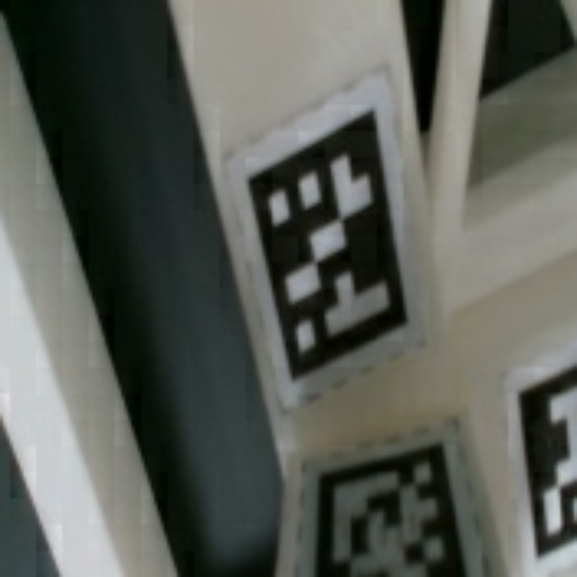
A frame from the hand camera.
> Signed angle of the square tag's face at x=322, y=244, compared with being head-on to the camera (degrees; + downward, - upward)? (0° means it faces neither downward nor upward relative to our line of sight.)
18
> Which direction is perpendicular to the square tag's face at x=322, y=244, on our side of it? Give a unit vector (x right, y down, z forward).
(-0.08, 0.36, -0.93)
